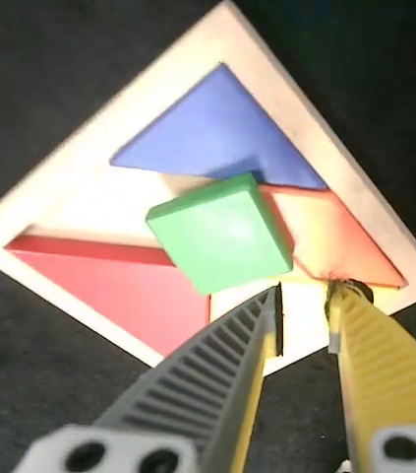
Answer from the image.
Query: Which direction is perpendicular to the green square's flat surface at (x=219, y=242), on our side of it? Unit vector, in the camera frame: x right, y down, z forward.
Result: (-0.18, 0.62, -0.76)
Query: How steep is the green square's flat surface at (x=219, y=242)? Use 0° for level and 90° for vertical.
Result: 2 deg
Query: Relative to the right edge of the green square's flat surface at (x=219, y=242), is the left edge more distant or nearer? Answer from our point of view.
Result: More distant
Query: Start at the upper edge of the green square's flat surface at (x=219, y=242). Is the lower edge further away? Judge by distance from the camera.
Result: Yes
